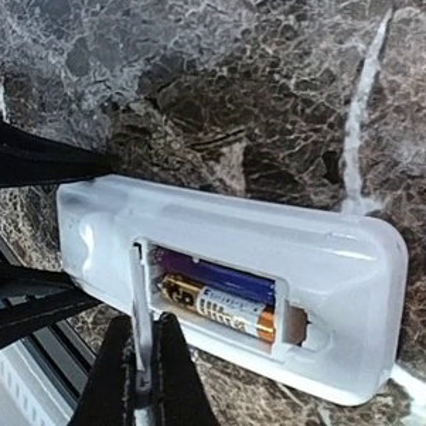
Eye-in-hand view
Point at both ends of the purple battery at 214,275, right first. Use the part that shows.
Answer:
276,294 and 152,254
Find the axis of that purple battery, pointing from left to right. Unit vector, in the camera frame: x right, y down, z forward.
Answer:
(0.80, 0.20, -0.56)
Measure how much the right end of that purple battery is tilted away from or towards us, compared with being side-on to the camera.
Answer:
towards by 32 degrees
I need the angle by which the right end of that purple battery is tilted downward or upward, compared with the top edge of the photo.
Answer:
down by 18 degrees
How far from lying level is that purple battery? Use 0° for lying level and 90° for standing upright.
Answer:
4 degrees
